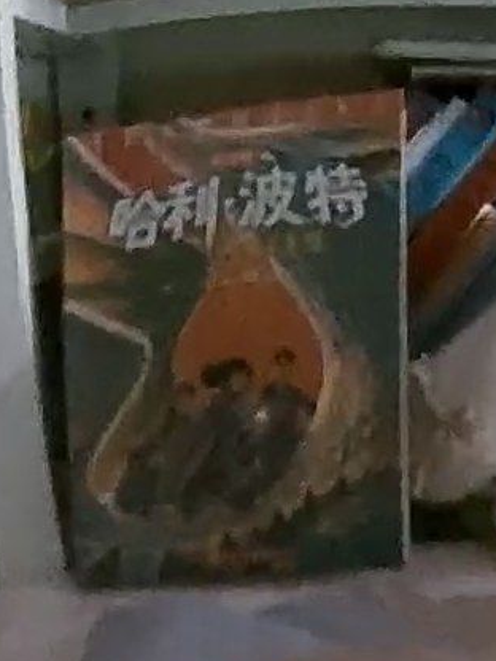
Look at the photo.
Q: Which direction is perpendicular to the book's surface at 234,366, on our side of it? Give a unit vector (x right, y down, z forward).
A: [-0.31, -0.09, -0.95]
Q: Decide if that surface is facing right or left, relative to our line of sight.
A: left
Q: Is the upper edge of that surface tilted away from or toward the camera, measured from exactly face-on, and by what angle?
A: away from the camera by 4°
